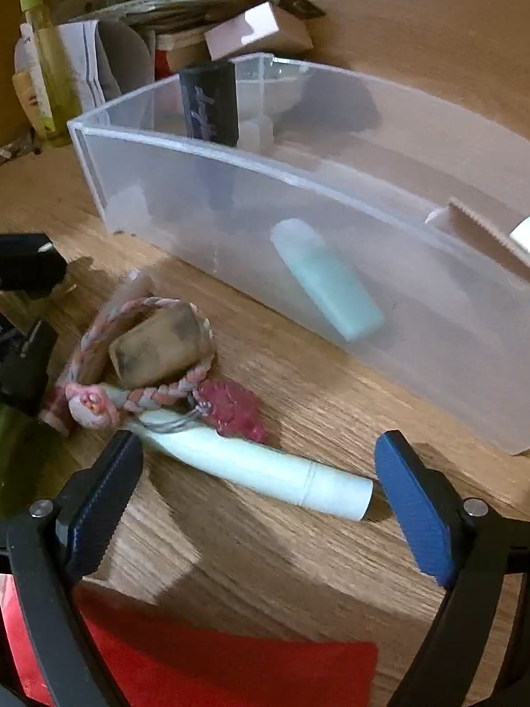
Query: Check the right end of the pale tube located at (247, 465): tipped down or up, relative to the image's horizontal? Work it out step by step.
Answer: Ends: right (370, 499); left (127, 421)
Result: down
